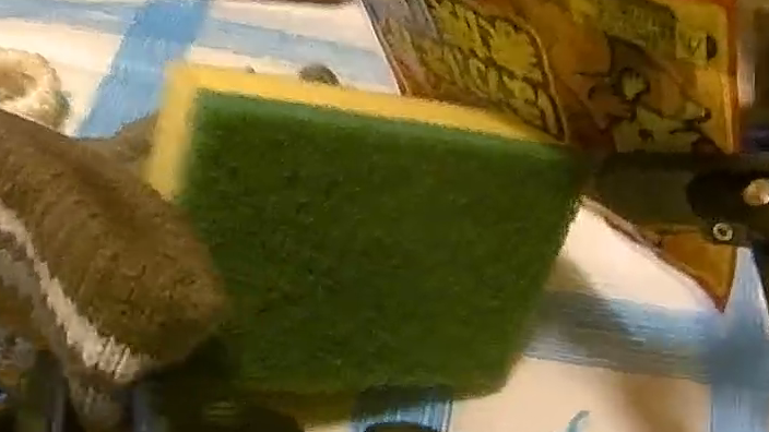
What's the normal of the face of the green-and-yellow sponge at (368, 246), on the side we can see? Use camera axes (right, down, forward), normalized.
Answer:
[0.32, 0.54, -0.78]
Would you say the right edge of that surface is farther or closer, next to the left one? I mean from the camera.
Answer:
Farther
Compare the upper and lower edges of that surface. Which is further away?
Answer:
Lower
